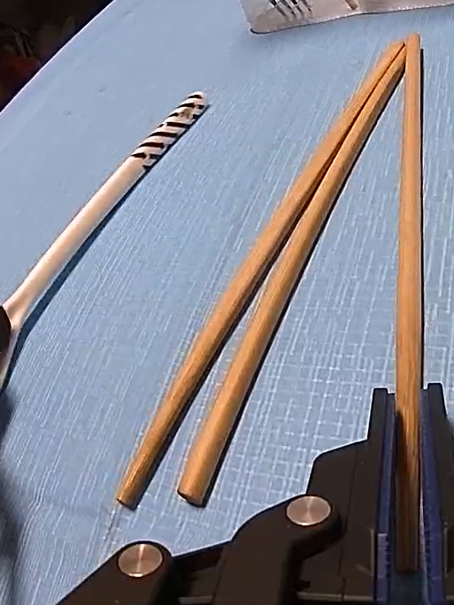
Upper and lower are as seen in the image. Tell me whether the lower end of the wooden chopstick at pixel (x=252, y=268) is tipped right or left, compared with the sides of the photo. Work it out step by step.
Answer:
Ends: lower (x=124, y=505); upper (x=401, y=41)
Result: left
